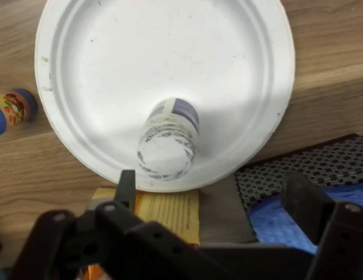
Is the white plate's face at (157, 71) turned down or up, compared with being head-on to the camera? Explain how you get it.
Normal (right, down, forward): [-0.05, 0.37, -0.93]
Result: down
